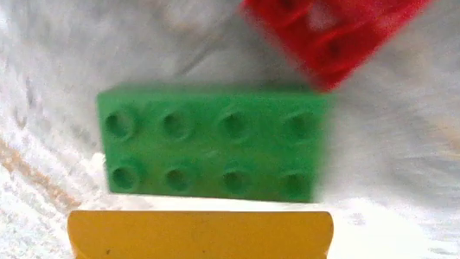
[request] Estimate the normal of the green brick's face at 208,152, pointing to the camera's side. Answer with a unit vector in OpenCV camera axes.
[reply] (-0.07, 0.29, -0.95)
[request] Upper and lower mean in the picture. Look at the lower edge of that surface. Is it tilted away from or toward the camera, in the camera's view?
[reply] Away from the camera
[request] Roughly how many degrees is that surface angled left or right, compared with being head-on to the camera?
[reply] Left by 8°
